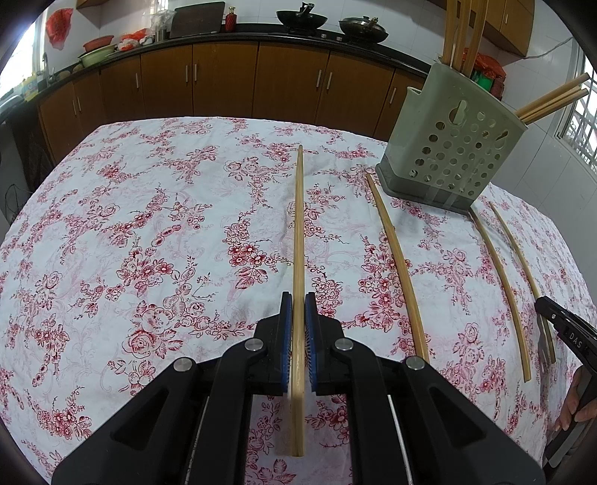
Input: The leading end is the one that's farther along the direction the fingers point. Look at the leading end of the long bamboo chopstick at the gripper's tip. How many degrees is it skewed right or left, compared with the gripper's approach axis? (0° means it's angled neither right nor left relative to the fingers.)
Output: 1° right
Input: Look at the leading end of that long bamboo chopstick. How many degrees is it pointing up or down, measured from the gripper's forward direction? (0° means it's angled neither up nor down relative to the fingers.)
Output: 36° up
